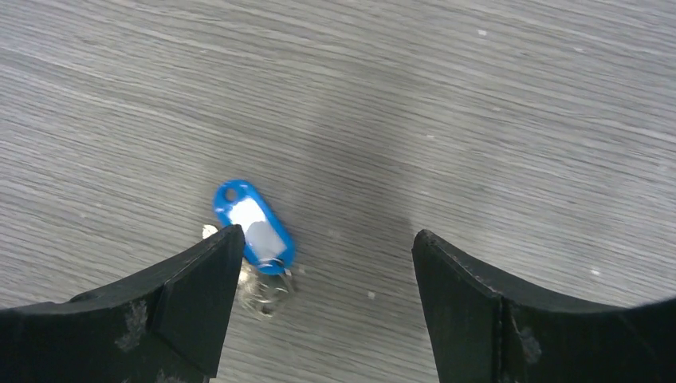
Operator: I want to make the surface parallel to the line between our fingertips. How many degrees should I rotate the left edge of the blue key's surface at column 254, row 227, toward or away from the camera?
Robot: turn it toward the camera by 2 degrees
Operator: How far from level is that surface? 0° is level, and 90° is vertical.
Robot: 0 degrees
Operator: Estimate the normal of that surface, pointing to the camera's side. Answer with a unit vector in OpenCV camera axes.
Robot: x=-0.02, y=0.01, z=-1.00
